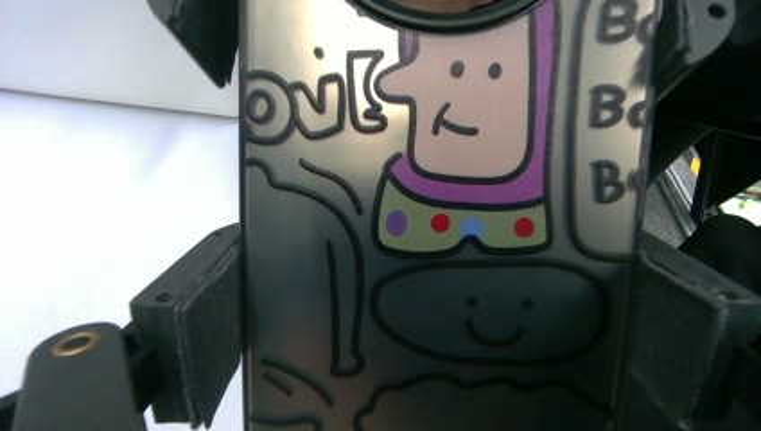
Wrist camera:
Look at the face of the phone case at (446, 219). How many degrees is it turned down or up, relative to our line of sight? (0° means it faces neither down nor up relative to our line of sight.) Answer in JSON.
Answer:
{"direction": "down", "degrees": 8}
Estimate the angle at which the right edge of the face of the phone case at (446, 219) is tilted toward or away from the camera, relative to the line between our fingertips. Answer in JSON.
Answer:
{"direction": "toward", "degrees": 4}
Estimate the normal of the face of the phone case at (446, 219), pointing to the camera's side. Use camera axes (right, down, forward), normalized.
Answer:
(-0.07, 0.12, -0.99)
